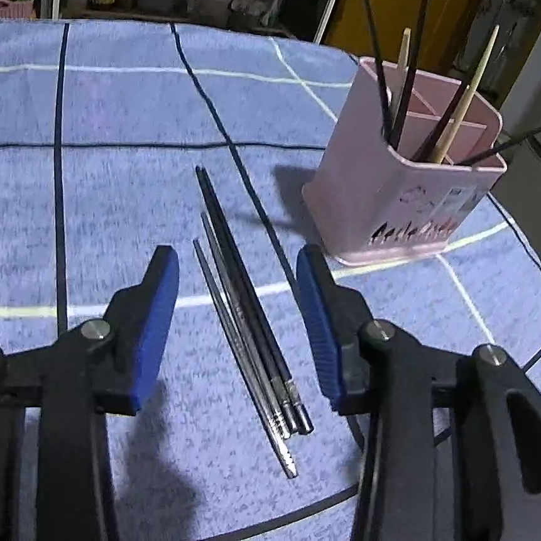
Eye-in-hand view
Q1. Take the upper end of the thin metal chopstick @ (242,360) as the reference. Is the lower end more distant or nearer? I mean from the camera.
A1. Nearer

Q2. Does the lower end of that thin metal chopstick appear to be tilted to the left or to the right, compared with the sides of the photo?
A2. To the right

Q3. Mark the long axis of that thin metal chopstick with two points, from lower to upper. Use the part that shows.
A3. (293,477) and (195,239)

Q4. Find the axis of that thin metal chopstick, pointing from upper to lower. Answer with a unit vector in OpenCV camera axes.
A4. [0.40, 0.81, -0.42]

